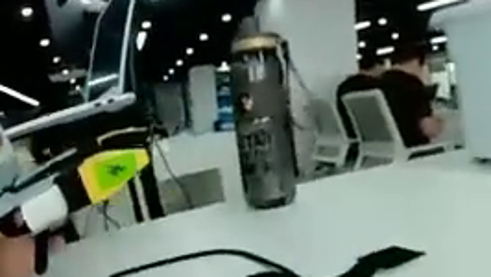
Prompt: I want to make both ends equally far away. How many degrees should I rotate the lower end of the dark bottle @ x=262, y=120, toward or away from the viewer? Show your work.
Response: Ends: lower x=270, y=208; upper x=258, y=32
Axis, upper to lower (right, down, forward): x=0.10, y=1.00, z=-0.01
Result: Turn it away from the viewer by 3°.

